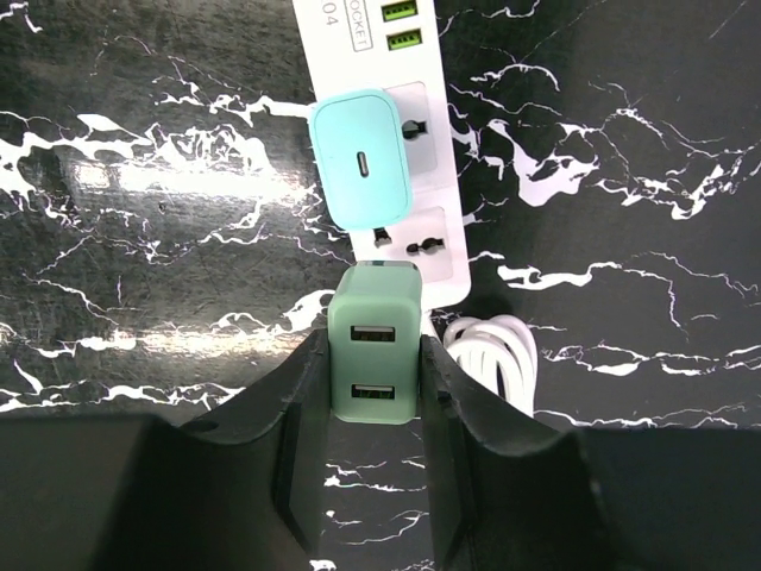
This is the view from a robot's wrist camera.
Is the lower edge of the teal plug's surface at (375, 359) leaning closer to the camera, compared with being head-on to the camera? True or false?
false
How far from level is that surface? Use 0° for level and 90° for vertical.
16°
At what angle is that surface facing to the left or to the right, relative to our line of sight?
9° left
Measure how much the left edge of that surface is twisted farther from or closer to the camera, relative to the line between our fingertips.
7° farther
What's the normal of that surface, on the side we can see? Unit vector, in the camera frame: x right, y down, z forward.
[-0.13, 0.24, -0.96]
